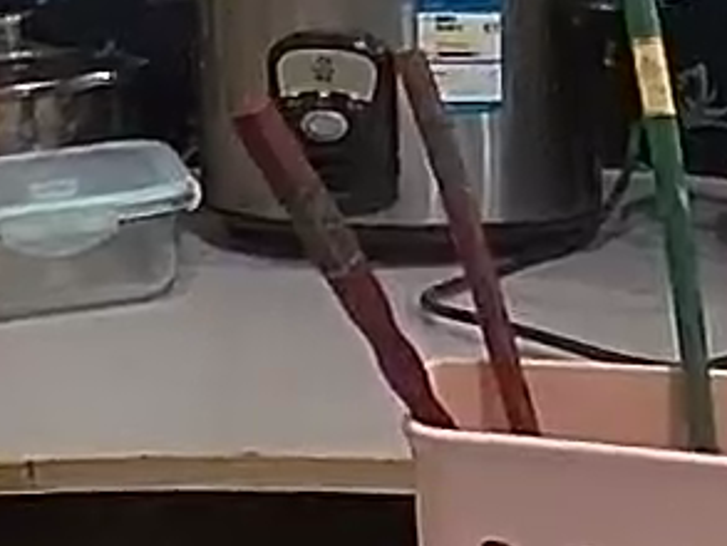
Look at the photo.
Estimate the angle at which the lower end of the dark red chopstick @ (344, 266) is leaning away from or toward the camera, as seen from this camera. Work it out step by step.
Ends: lower (437, 434); upper (246, 103)
Axis, upper to lower (right, down, forward): (0.42, 0.80, 0.43)
Result: 25° away

